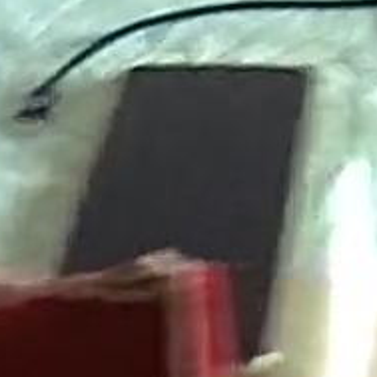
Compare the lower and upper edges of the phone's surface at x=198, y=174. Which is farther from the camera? Upper.
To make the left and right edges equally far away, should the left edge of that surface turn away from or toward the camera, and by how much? Turn it toward the camera by 8°.
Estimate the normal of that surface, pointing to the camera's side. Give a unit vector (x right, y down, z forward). x=-0.08, y=-0.79, z=-0.61
